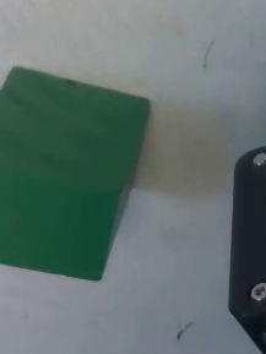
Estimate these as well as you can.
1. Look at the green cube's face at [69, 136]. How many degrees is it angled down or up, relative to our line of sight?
45° up.
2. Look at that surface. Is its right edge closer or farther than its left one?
Farther.
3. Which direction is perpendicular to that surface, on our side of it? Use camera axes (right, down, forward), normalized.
(0.15, -0.66, -0.73)
